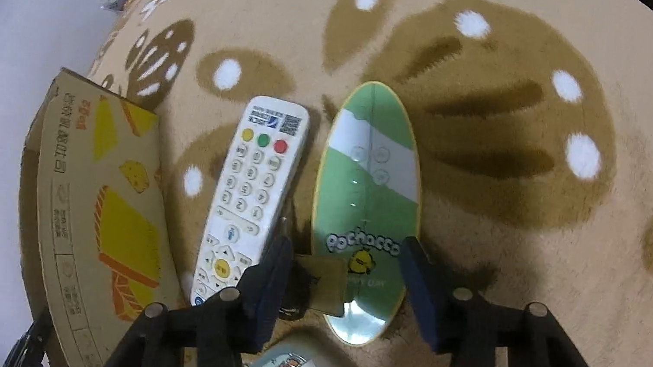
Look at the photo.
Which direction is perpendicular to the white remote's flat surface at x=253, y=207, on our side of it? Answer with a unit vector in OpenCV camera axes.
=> [-0.25, -0.08, -0.96]
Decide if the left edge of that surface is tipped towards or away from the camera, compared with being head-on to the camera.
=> away
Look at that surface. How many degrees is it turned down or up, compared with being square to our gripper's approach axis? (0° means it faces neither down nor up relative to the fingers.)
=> up by 21 deg
